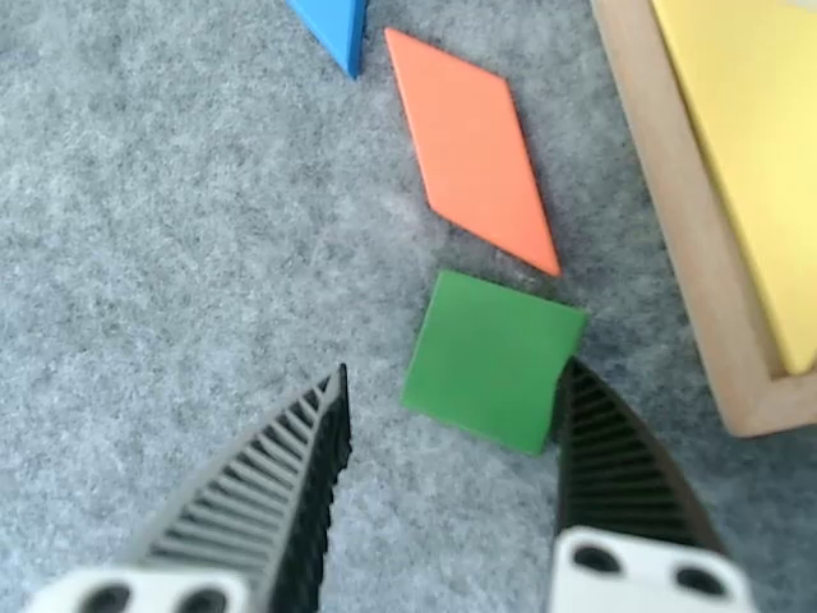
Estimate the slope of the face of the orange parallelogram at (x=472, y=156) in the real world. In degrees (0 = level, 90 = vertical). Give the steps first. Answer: Normal (right, down, forward): x=-0.27, y=-0.02, z=-0.96
Up: x=-0.25, y=-0.03, z=-0.97
Result: 1 degree.
